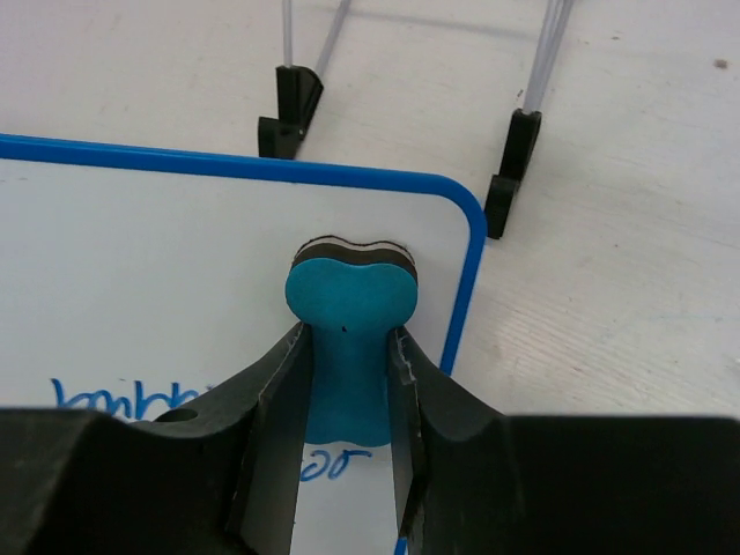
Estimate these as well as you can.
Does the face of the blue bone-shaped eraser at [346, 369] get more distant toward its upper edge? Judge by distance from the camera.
No.
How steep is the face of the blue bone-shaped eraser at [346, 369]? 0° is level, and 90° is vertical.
37°.
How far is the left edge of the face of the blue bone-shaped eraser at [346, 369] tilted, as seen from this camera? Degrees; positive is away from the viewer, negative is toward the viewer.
6
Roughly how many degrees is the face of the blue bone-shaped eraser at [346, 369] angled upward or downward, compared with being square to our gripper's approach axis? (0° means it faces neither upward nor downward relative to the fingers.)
Up by 29°.
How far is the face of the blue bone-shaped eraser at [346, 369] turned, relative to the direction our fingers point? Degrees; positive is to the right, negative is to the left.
-3
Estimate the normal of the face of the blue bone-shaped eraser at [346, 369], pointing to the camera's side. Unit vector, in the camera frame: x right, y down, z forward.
[-0.04, 0.36, -0.93]
